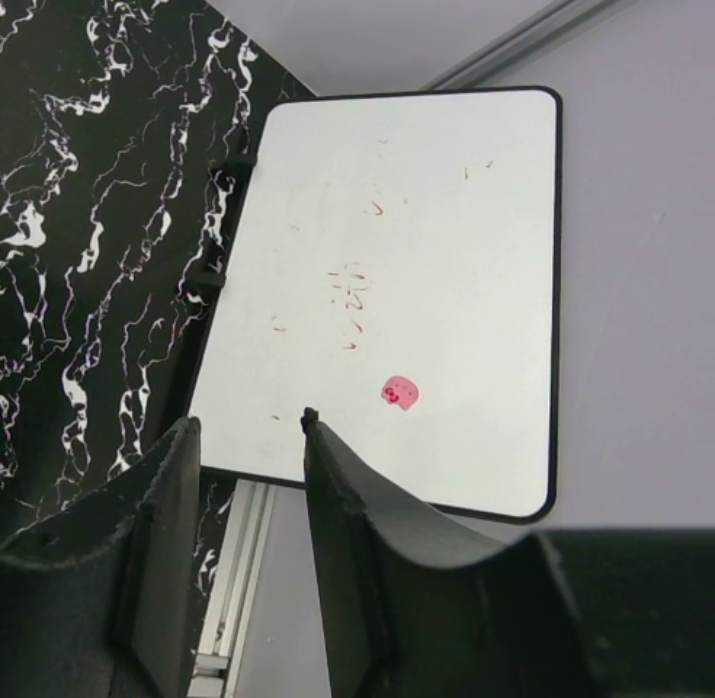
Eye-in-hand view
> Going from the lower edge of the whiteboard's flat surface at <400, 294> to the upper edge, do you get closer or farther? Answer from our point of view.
Farther
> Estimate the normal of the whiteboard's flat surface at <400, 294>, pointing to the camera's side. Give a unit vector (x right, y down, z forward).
[-0.12, -0.41, -0.90]
